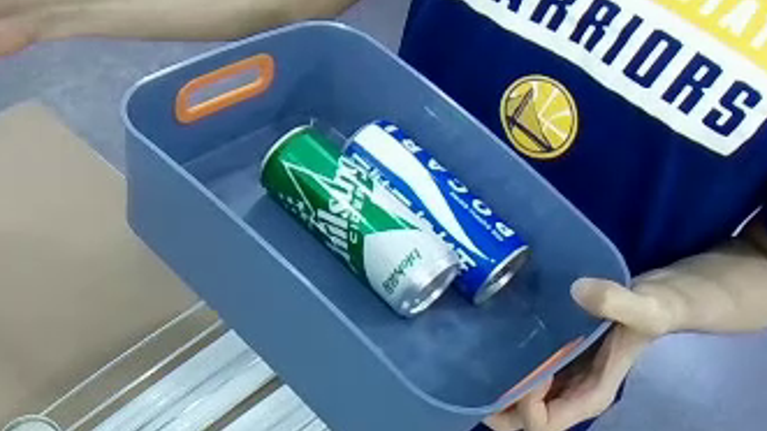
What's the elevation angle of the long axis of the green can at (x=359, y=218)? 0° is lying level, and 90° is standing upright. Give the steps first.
Ends: right (x=443, y=293); left (x=273, y=145)
Axis, left to right (right, down, forward): (0.70, 0.62, -0.35)
Up: (0.21, -0.68, -0.70)
Result: 2 degrees

